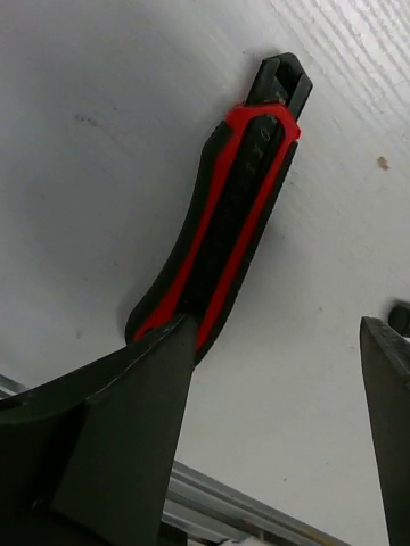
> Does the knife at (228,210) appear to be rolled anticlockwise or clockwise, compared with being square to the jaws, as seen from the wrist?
Clockwise
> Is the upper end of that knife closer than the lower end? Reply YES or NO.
YES
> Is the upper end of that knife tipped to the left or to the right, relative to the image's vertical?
Right
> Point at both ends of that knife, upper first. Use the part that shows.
(295,56) and (166,357)
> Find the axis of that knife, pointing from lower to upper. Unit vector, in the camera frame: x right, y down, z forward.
x=0.34, y=-0.81, z=-0.47
